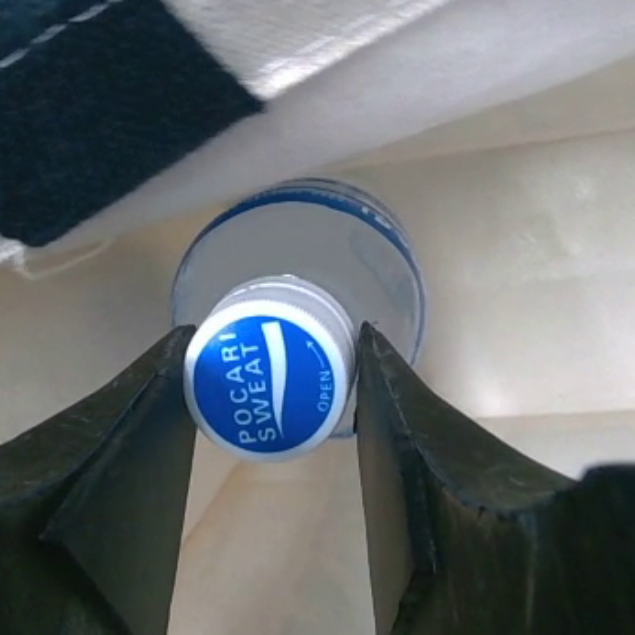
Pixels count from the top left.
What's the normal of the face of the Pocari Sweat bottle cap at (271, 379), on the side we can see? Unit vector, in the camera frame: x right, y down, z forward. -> [-0.06, 0.20, -0.98]
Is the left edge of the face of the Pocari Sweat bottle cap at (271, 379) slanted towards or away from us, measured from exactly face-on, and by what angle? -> Away by 7°.
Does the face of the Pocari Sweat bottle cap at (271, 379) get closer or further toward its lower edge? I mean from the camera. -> Further.
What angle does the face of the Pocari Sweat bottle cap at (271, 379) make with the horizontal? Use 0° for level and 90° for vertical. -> 8°.
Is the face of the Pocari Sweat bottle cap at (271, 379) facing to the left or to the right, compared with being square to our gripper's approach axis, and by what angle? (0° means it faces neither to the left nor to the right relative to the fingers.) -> Left by 6°.
